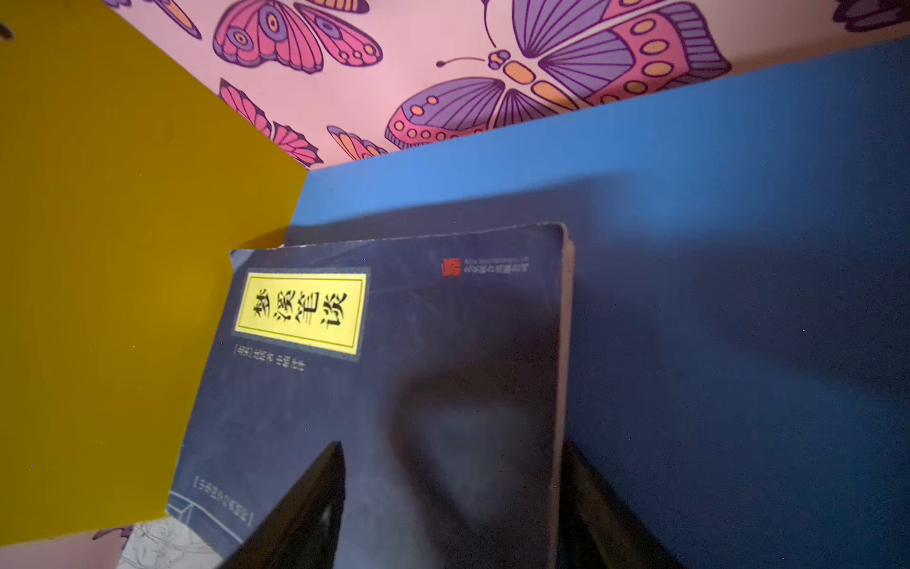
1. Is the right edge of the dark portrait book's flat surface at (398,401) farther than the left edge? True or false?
false
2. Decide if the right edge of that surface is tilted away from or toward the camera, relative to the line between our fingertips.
toward
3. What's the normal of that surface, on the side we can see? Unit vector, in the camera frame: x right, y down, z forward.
x=-0.47, y=-0.24, z=-0.85
